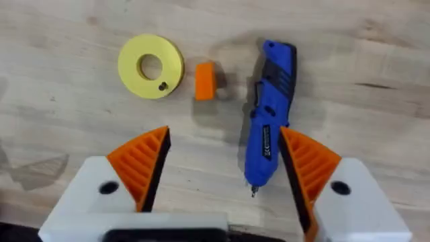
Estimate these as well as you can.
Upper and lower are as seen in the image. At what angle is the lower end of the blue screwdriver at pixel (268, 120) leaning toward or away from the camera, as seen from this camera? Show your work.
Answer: Ends: lower (253, 196); upper (285, 42)
Axis, upper to lower (right, down, forward): (-0.16, 0.97, 0.21)
Result: Away by 11°
